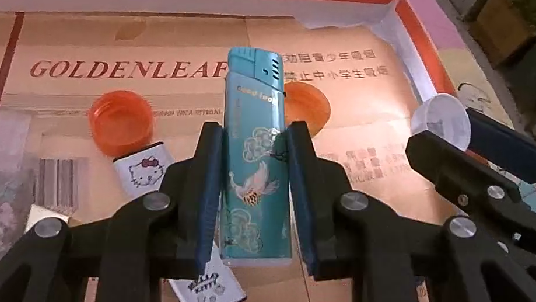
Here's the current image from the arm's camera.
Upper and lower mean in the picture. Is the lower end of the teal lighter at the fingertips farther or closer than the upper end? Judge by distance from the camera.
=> Closer
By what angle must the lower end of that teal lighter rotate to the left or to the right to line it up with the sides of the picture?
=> 0°
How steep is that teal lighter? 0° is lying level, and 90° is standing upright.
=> 8°
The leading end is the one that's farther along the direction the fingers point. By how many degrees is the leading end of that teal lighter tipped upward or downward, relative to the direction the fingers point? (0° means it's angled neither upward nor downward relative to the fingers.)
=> 40° upward
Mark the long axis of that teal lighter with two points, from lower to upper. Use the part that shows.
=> (255,265) and (254,47)
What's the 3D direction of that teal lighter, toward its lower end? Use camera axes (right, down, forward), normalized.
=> (0.02, 0.96, -0.29)
